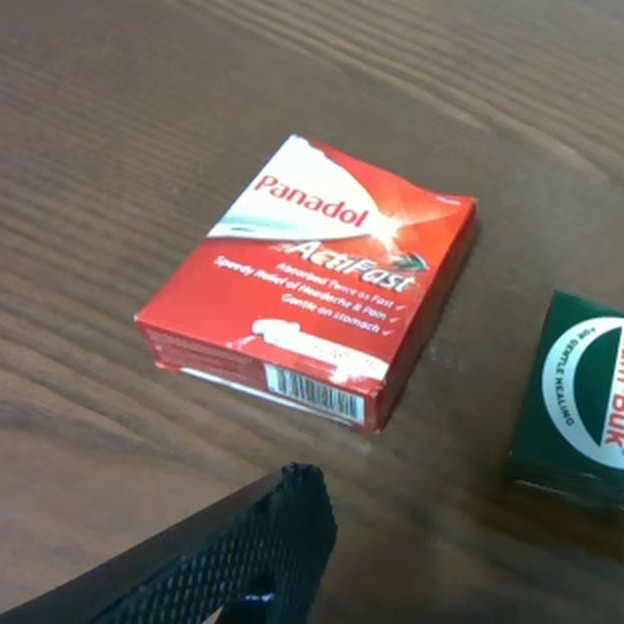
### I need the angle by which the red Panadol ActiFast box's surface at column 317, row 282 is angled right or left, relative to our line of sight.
Left by 5°

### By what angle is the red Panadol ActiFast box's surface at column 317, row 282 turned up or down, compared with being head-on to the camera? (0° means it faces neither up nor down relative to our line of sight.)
Up by 35°

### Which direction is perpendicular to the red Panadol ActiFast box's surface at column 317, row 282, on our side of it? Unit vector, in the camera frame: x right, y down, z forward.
x=-0.08, y=-0.54, z=-0.84

